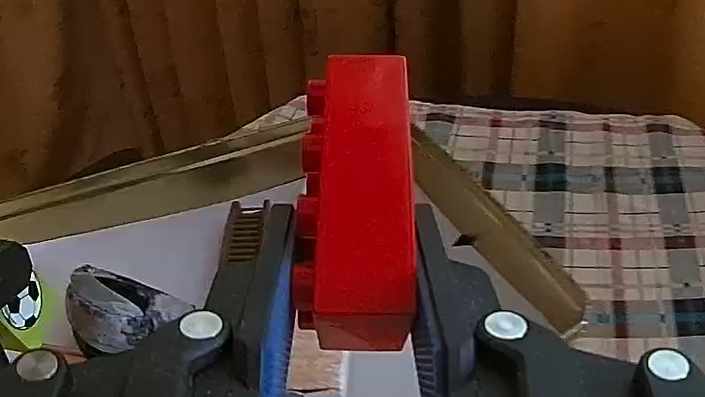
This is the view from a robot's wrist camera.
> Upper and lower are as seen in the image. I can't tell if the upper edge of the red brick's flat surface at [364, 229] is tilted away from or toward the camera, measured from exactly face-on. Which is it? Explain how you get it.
Normal (right, down, forward): (0.01, -0.46, -0.89)
Result: away
